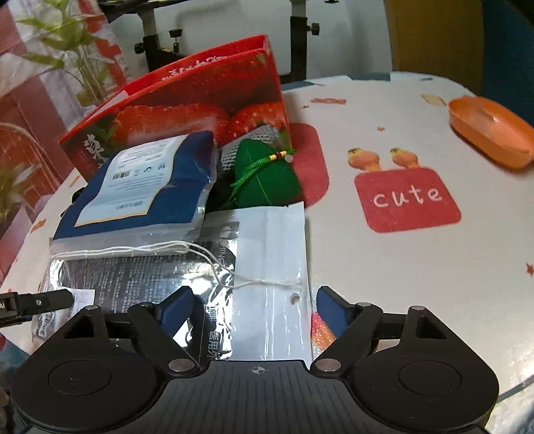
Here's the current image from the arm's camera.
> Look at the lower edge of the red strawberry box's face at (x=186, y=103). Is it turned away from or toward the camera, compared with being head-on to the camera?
away from the camera
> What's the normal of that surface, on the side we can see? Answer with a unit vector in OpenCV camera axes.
[-0.01, 0.73, -0.69]
